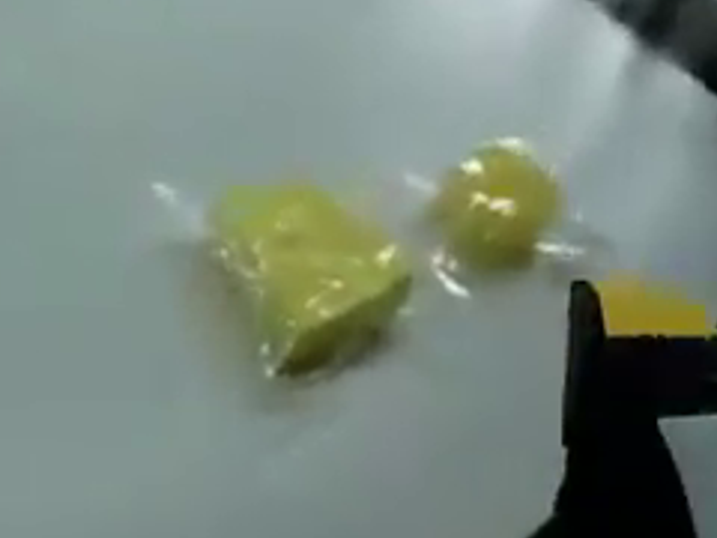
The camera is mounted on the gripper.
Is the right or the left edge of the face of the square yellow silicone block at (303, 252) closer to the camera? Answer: The left edge
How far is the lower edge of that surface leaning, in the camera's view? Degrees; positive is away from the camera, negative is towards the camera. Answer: -42
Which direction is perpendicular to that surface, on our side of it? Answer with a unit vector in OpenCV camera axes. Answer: (0.36, -0.63, -0.69)
